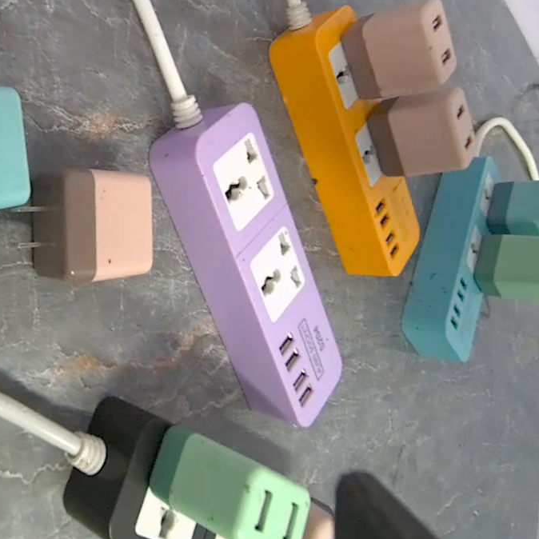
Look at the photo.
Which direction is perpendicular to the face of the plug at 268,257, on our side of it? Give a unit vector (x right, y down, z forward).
x=0.81, y=0.05, z=-0.59
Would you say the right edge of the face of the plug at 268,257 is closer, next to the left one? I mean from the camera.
No.
